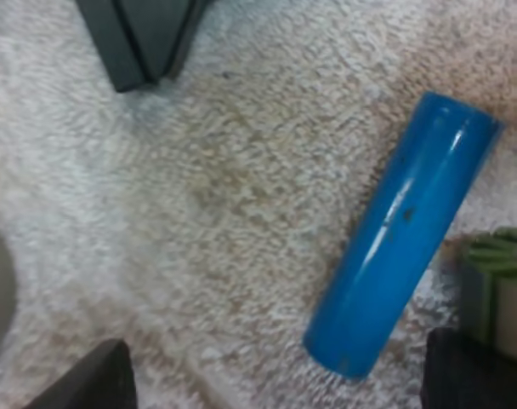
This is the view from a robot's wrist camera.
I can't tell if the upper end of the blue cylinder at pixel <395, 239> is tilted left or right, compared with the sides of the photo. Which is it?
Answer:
right
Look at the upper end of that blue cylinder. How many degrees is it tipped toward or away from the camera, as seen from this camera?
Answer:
toward the camera by 11 degrees
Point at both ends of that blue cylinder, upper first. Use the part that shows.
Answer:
<466, 104> and <329, 369>
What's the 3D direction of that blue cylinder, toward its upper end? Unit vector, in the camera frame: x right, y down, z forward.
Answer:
(0.39, -0.89, -0.22)
